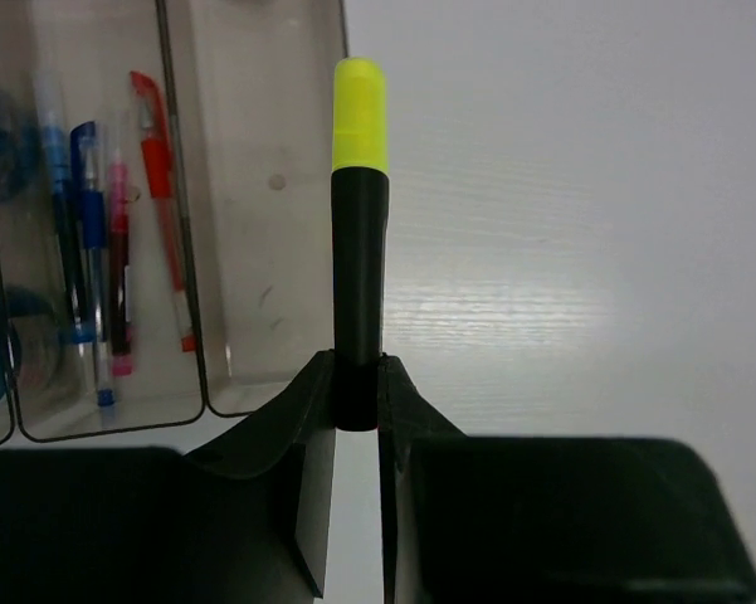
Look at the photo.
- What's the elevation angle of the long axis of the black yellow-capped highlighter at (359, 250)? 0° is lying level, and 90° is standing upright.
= 0 degrees.
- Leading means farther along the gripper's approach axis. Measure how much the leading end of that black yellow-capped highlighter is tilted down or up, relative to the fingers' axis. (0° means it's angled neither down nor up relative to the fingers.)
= 42 degrees up.
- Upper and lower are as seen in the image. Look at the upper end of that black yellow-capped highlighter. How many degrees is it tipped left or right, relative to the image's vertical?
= 2 degrees right.
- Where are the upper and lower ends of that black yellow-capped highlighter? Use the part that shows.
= (364, 58) and (354, 429)
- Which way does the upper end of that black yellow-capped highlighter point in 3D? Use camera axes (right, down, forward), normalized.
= [0.03, -1.00, -0.03]
